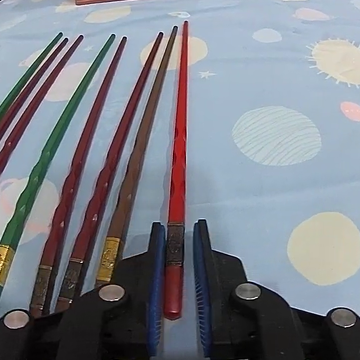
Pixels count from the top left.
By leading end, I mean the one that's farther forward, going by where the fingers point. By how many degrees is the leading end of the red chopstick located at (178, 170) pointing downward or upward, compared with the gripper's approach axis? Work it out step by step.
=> Ends: upper (185, 21); lower (172, 319)
Axis, lower to upper (right, down, forward): (0.03, -0.80, 0.60)
Fingers: (0.00, -0.33, 0.94)
Result: Up by 34 degrees
